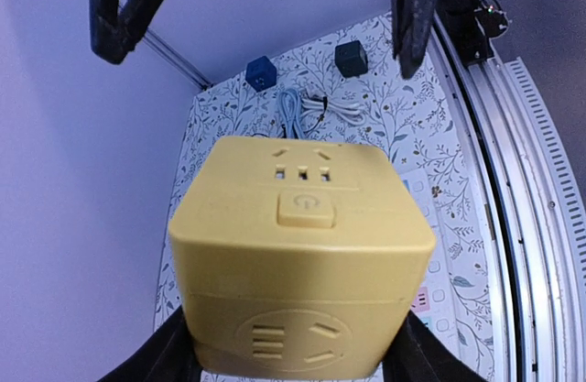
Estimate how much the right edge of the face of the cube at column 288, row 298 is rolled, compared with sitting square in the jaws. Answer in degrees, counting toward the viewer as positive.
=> 0
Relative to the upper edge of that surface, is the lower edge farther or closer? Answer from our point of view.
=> Farther
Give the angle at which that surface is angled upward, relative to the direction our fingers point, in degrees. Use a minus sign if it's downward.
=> 2
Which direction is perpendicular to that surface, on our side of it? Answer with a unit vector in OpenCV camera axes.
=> [0.00, 0.48, -0.87]
